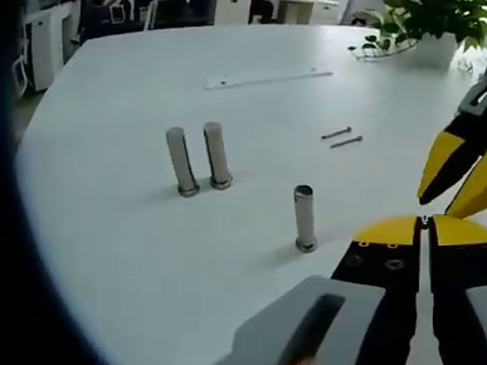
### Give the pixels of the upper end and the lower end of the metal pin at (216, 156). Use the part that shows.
(211, 122) and (224, 189)

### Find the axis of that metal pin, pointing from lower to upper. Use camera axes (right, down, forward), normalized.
(-0.12, -0.76, -0.64)

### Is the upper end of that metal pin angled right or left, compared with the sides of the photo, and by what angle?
left by 11°

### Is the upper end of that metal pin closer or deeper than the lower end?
closer

